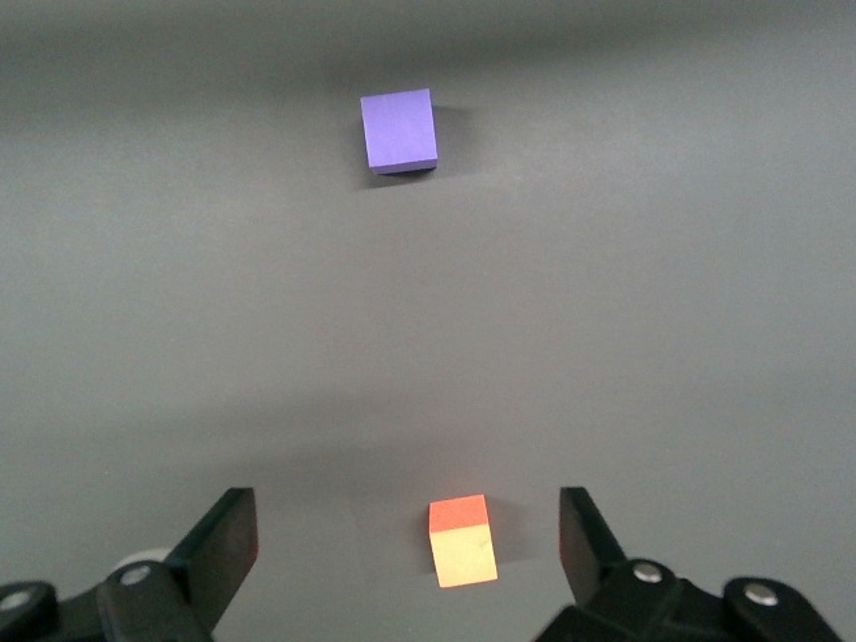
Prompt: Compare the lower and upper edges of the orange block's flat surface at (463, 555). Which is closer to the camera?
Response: The upper edge.

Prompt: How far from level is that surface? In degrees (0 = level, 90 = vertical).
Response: 1 deg.

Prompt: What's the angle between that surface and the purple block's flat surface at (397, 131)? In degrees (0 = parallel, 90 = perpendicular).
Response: 3 deg.

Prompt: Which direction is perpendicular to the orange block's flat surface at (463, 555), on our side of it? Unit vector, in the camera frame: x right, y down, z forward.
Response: x=-0.02, y=0.18, z=-0.98

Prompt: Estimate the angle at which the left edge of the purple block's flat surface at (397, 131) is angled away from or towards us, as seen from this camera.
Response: Away from us by 7 deg.

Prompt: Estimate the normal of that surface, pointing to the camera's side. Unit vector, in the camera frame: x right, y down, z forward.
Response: x=-0.07, y=0.16, z=-0.98

